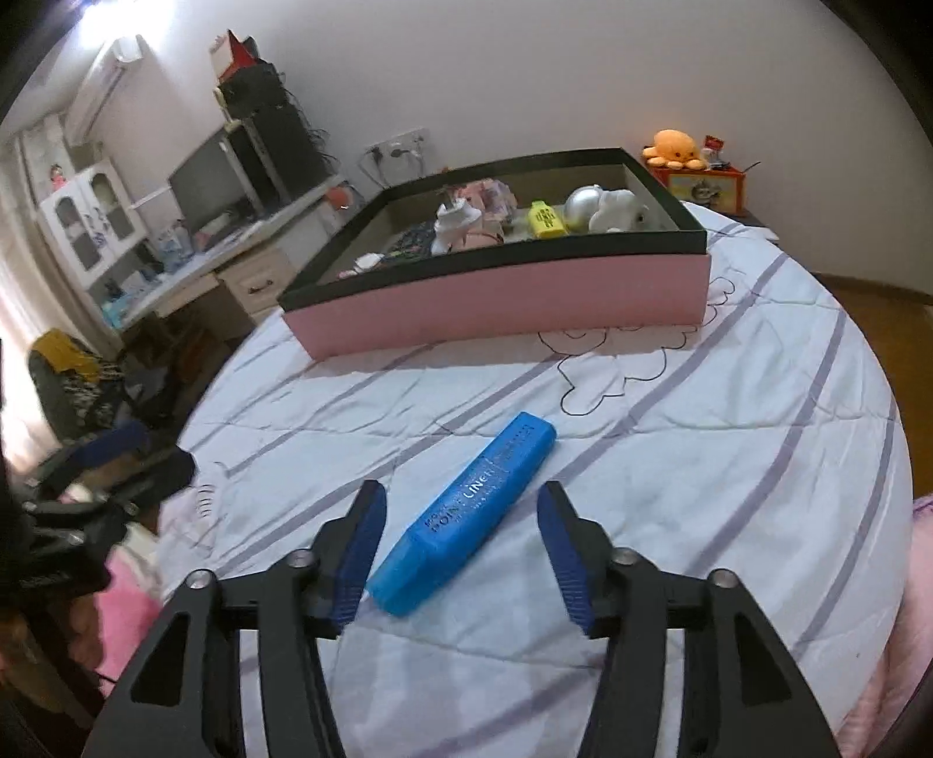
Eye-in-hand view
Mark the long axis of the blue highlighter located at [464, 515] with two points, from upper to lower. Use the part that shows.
[541, 417] and [381, 608]
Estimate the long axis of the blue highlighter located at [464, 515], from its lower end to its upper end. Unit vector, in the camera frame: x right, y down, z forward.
[0.62, -0.65, 0.44]
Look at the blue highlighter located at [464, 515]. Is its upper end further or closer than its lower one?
Further.
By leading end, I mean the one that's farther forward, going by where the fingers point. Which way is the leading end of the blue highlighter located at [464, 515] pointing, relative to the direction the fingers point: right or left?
Right.
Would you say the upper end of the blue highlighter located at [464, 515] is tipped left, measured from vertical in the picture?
No.
